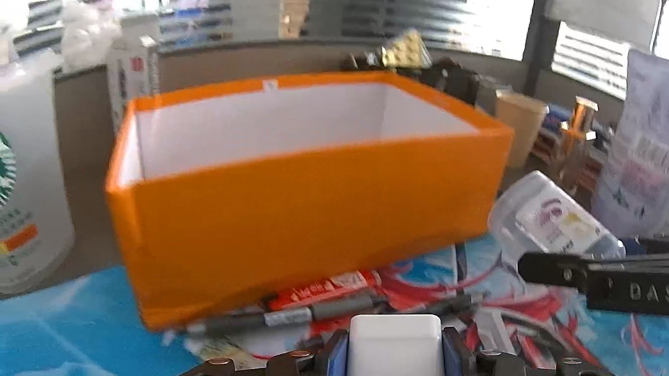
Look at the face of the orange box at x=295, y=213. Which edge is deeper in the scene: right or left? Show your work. Normal (right, down, forward): (0.40, 0.43, -0.81)
Result: The right edge.
